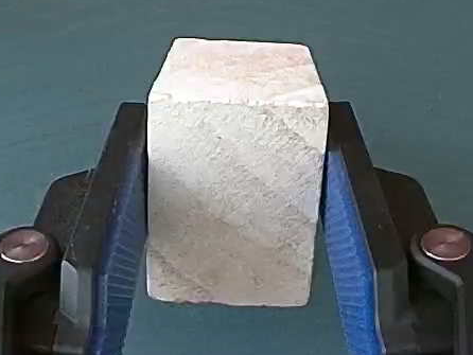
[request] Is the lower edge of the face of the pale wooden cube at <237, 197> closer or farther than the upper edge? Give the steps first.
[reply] Normal (right, down, forward): (-0.04, 0.49, -0.87)
Result: Farther.
